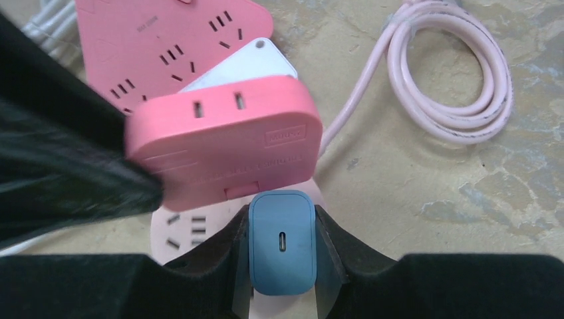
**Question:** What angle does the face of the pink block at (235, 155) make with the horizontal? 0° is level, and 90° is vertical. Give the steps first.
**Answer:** Normal (right, down, forward): x=0.25, y=0.83, z=-0.50
Up: x=-0.20, y=-0.30, z=-0.93
Result: 80 degrees

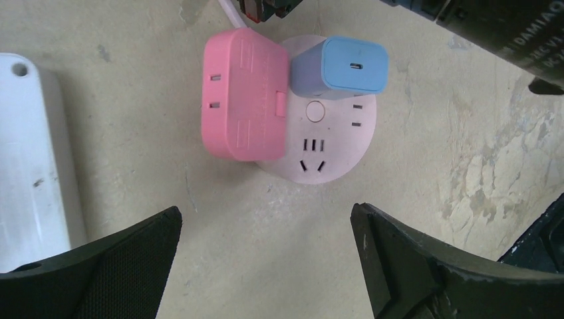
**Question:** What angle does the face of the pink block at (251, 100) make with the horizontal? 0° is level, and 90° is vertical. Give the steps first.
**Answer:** Normal (right, down, forward): x=0.75, y=0.09, z=-0.66
Up: x=0.35, y=0.09, z=-0.93
Result: 28 degrees

